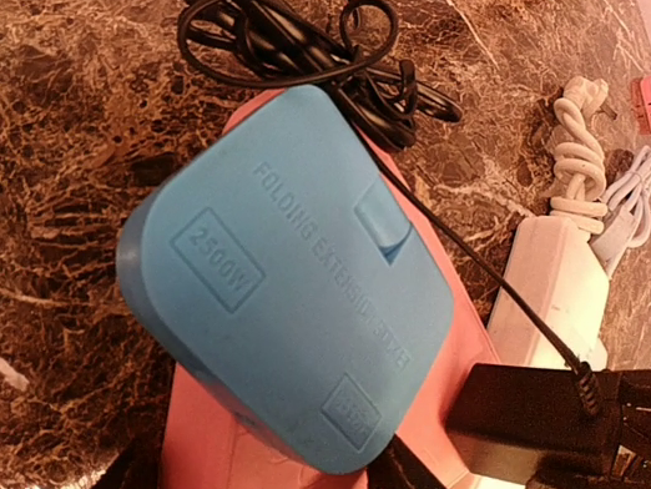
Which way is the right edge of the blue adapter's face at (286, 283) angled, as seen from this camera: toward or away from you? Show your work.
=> Normal (right, down, forward): x=0.64, y=-0.11, z=-0.76
Result: Away
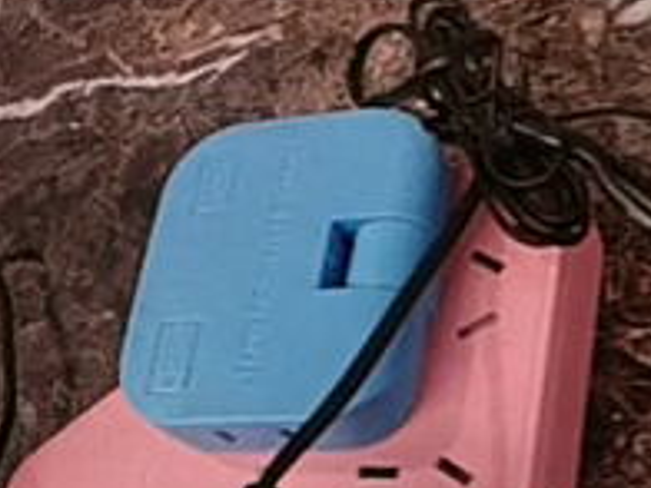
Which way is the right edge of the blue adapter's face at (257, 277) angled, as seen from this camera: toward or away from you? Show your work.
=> Normal (right, down, forward): x=-0.39, y=-0.50, z=-0.78
Result: Toward
